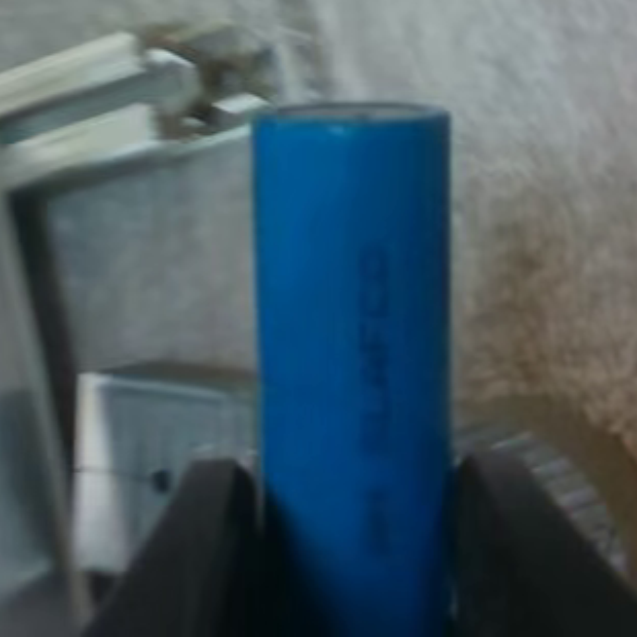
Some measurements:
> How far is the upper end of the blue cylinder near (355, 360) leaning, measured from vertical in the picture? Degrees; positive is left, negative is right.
1
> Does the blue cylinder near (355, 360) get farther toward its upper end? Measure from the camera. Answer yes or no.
No
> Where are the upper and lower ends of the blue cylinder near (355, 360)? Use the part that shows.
(349, 105) and (362, 636)
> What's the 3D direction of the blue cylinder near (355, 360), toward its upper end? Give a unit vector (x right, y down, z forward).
x=-0.03, y=-0.98, z=-0.21
